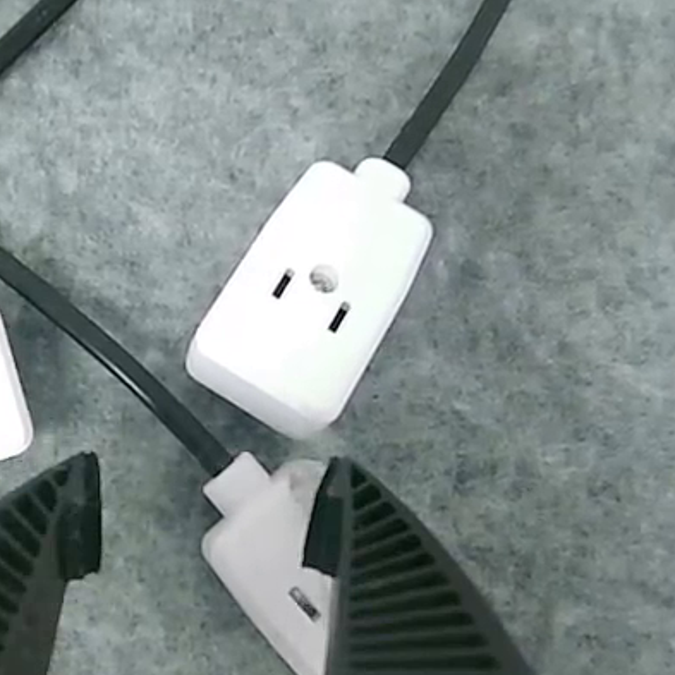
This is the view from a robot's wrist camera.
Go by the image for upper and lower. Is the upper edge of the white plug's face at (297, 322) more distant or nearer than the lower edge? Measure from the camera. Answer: More distant
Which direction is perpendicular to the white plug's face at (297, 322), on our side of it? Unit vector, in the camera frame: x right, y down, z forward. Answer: [0.26, -0.27, -0.93]
